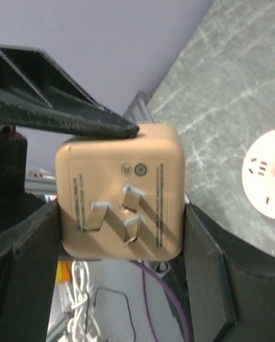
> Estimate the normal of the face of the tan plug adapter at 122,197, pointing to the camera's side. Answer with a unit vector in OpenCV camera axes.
x=-0.08, y=0.22, z=-0.97
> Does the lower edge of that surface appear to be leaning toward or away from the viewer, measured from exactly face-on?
away from the viewer
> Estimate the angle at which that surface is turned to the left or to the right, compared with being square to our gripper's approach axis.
5° to the left
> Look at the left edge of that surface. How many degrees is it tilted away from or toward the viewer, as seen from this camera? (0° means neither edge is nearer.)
8° away from the viewer
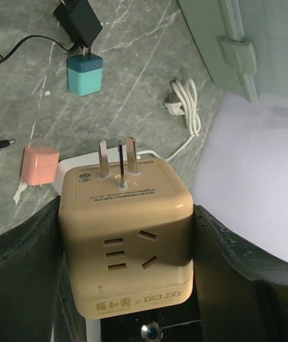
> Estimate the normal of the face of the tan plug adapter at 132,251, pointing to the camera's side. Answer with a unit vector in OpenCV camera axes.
x=0.16, y=0.32, z=-0.93
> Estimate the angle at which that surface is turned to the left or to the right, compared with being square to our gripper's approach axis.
11° to the right
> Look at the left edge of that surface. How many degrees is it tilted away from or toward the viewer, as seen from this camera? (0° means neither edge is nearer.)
9° toward the viewer
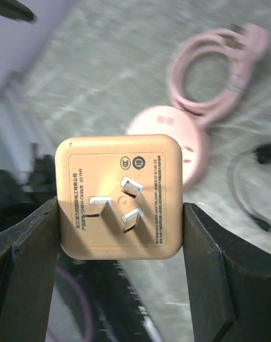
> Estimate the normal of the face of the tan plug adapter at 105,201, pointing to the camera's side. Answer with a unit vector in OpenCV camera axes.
x=-0.06, y=0.10, z=-0.99
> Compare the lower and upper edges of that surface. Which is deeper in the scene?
the lower edge
